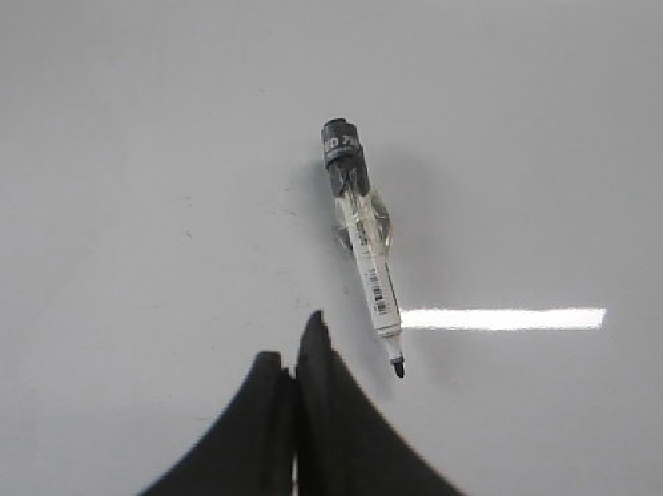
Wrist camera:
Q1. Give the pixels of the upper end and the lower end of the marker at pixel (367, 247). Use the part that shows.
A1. (335, 119) and (401, 377)

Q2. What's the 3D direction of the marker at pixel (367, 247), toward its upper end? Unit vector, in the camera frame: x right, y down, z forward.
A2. [-0.24, -0.97, 0.09]

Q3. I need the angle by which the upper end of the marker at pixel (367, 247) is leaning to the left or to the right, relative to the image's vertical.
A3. to the left by 14 degrees

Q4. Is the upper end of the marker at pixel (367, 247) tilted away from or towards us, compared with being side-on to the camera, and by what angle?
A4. away from us by 5 degrees

